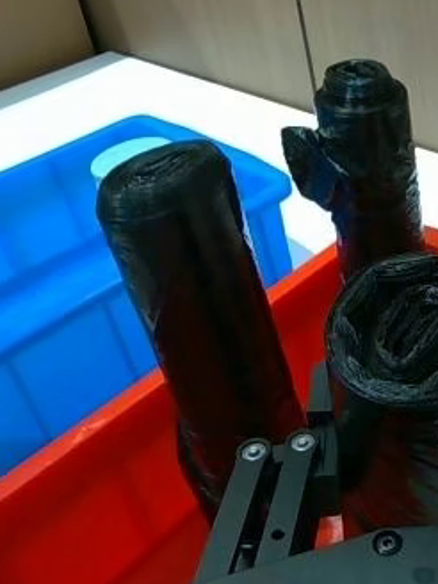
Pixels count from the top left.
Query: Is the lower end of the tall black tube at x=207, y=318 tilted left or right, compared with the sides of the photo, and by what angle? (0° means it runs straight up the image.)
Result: right by 17 deg
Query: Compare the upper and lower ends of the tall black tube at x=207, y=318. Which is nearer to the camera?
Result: the upper end
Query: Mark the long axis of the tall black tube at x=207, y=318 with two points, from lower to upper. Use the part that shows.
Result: x=262, y=497 and x=157, y=148
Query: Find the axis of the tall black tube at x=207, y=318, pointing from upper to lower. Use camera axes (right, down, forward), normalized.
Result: (0.24, 0.80, 0.55)
